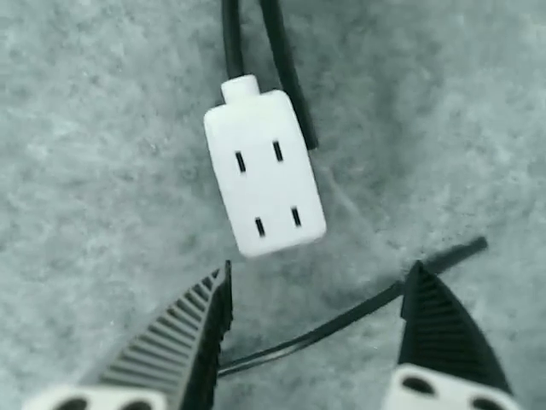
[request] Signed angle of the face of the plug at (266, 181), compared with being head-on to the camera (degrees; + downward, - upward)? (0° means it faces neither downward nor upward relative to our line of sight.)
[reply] 6
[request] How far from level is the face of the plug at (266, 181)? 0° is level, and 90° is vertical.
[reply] 7 deg
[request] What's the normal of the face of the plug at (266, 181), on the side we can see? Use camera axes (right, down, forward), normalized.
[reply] [0.03, 0.16, -0.99]
